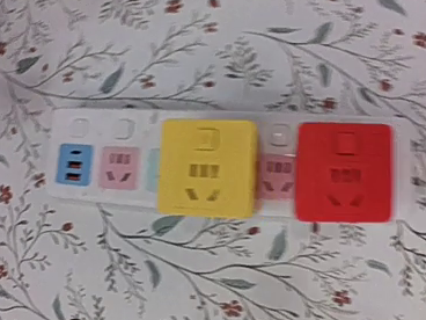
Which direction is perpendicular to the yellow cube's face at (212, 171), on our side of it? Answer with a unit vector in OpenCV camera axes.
x=-0.23, y=-0.15, z=-0.96
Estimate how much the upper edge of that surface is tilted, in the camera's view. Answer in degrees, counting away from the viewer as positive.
7
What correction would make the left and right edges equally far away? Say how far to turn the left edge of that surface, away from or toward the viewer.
Turn it 13° toward the viewer
